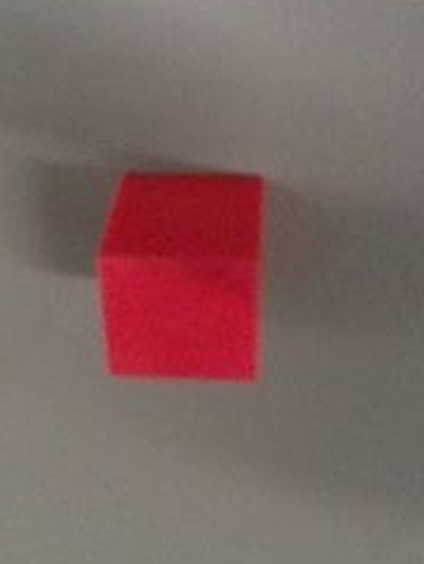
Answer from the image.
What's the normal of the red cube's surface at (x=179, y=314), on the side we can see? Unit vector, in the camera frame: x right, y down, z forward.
x=-0.08, y=0.60, z=-0.80

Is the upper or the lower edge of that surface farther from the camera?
the lower edge

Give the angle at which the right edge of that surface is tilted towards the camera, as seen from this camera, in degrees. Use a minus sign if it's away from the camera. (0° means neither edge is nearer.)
8

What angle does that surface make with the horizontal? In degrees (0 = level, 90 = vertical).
0 degrees

